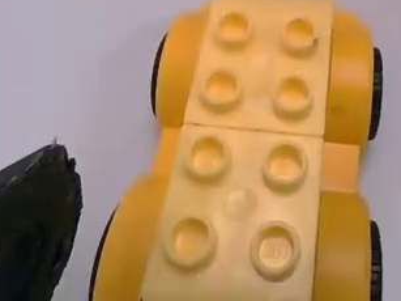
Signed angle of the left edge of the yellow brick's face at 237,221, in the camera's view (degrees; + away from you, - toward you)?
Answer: 5
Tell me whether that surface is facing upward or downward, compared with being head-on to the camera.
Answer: up
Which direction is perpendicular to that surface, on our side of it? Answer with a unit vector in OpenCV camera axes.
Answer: x=-0.14, y=-0.36, z=-0.92
